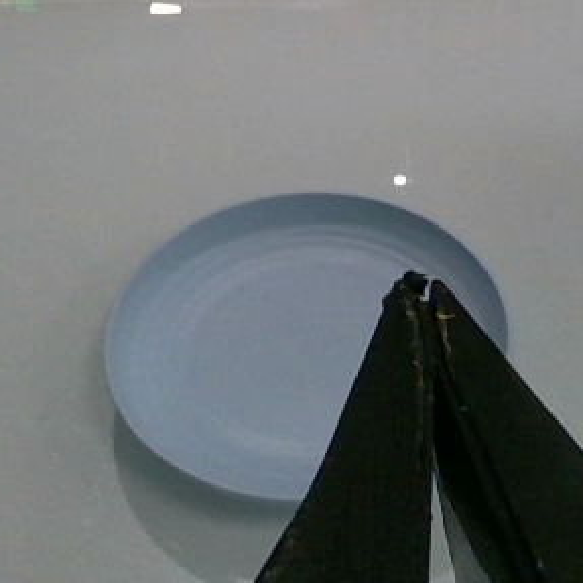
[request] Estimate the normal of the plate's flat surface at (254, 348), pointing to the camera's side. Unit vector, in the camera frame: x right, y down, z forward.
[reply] [-0.02, -0.72, -0.69]
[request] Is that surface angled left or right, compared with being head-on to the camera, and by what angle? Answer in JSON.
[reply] {"direction": "left", "degrees": 4}
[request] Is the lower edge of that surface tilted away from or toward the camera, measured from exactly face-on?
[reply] toward
